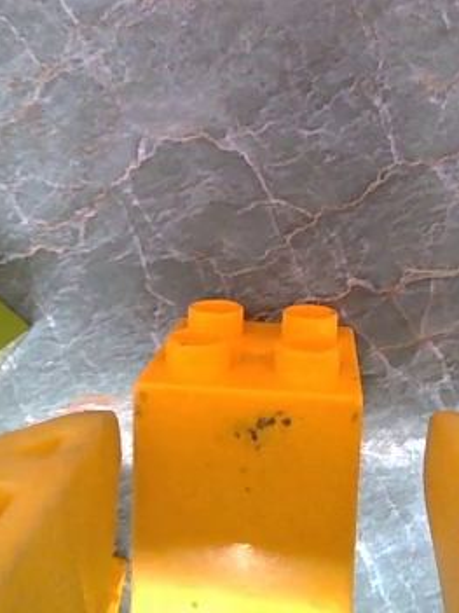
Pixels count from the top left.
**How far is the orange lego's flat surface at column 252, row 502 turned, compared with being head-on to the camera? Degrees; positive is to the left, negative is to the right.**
4

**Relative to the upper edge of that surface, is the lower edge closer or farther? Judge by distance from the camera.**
Farther.

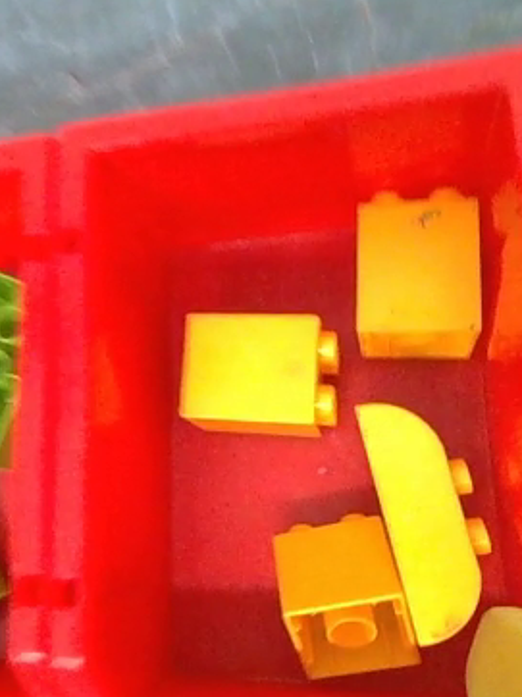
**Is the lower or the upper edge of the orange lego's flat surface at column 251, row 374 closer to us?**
Lower.

